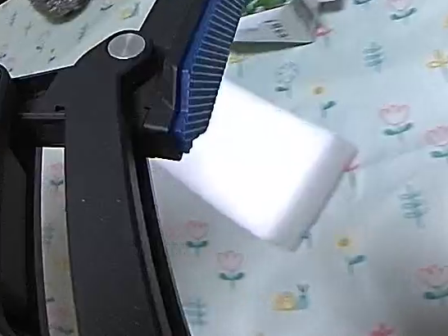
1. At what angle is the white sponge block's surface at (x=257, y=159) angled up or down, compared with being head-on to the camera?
Up by 22°.
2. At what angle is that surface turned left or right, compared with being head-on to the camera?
Left by 26°.
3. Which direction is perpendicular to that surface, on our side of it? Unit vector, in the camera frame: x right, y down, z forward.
[-0.46, -0.33, -0.83]
